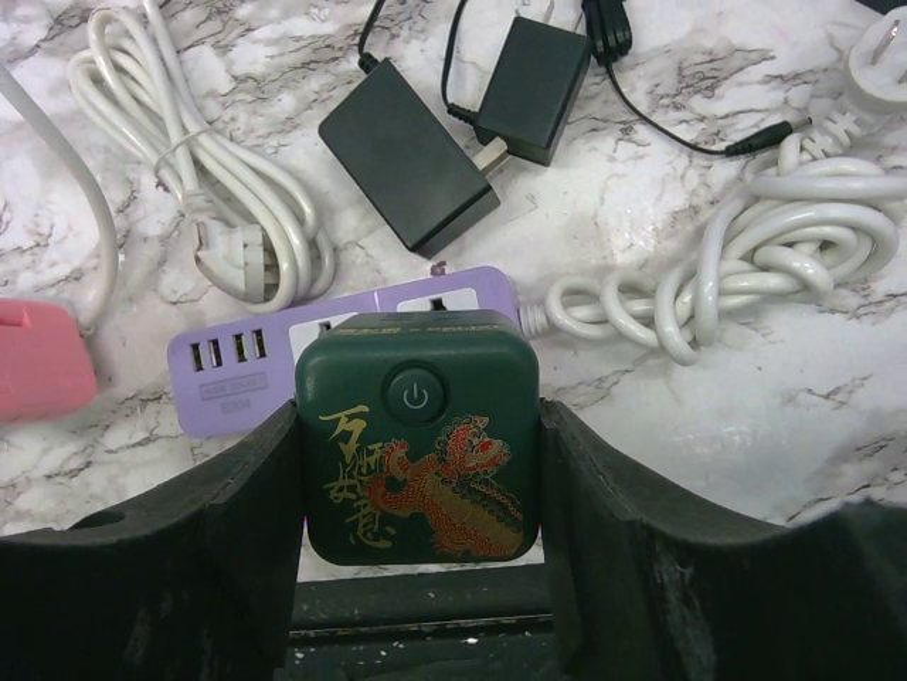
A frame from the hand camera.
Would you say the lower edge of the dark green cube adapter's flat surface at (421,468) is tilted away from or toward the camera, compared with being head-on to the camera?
Away

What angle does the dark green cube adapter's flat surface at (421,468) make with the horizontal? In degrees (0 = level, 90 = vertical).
11°

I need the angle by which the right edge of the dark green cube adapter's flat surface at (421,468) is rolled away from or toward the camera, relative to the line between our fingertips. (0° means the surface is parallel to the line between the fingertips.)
Toward by 1°

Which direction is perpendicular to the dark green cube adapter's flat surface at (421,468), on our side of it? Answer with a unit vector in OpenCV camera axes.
x=-0.03, y=0.14, z=-0.99

